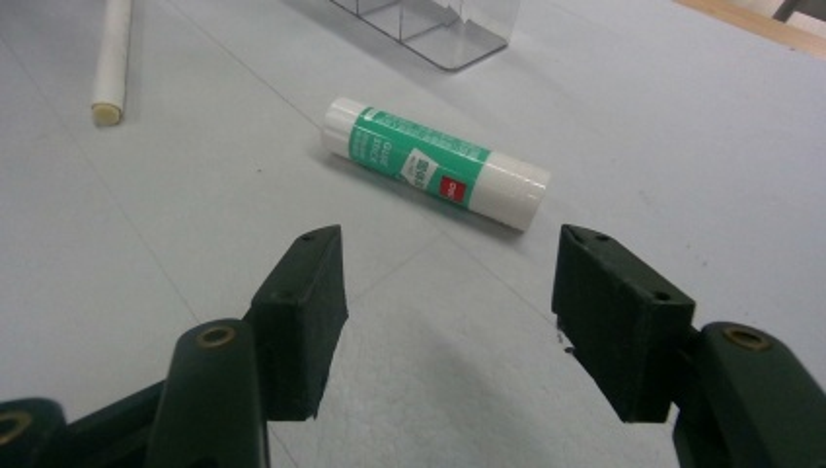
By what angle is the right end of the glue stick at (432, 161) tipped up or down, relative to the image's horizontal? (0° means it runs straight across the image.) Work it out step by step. Ends: right (539, 203); left (325, 119)
Result: Down by 22°.
